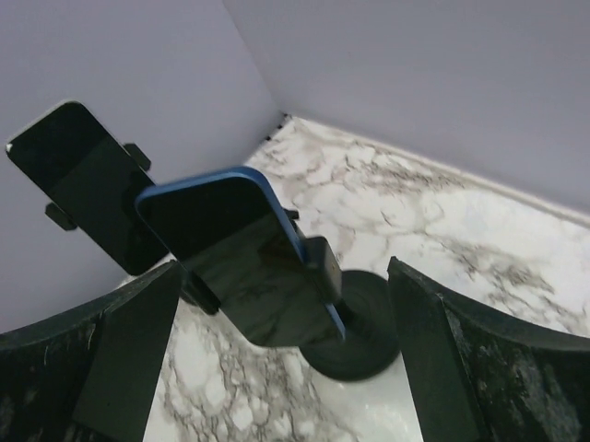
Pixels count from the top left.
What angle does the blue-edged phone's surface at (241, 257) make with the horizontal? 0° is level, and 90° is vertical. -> 78°
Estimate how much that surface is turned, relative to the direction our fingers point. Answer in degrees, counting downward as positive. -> -7
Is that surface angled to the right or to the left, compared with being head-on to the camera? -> Left
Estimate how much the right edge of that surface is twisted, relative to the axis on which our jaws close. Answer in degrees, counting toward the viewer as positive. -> 9
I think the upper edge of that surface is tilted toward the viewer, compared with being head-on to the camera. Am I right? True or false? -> True
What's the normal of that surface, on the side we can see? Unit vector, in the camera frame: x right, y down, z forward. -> (-0.15, 0.67, -0.72)
